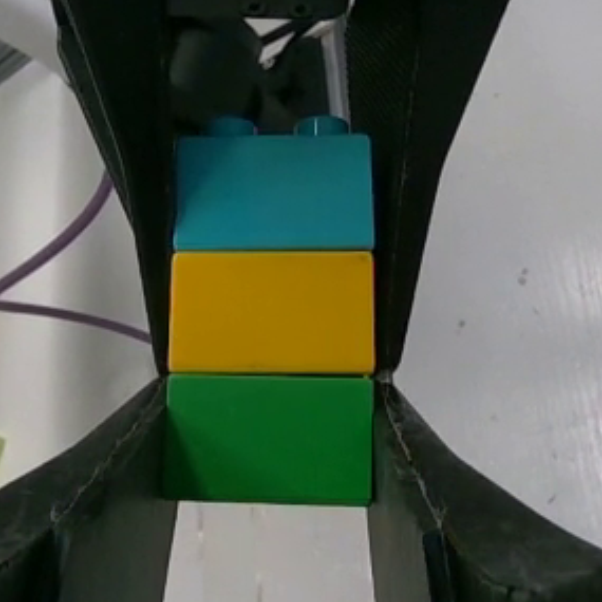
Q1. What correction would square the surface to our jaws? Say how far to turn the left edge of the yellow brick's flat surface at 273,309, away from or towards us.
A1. turn it towards us by 1°

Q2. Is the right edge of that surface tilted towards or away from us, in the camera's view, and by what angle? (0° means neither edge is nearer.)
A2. towards by 3°

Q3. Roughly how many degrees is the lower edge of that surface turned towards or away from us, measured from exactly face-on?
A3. towards by 6°

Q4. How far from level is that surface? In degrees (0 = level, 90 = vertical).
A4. 40°

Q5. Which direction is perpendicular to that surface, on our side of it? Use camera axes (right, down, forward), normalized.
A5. (-0.03, -0.12, -0.99)

